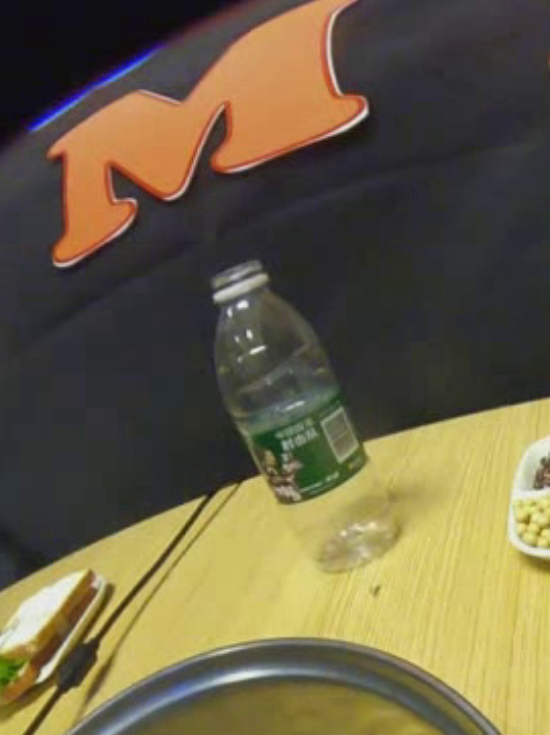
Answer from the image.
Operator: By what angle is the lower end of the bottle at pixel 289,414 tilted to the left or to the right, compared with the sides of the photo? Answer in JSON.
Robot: {"direction": "right", "degrees": 24}
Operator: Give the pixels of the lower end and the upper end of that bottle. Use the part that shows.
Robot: 363,563 and 233,267
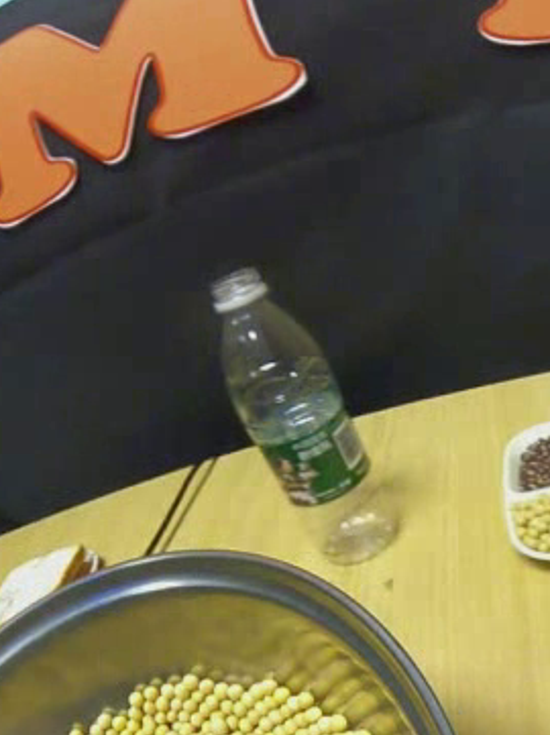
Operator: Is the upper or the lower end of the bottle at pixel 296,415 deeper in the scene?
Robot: lower
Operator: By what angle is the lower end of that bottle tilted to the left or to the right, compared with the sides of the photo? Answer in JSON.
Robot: {"direction": "right", "degrees": 27}
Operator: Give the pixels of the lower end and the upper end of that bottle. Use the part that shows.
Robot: 374,556 and 227,274
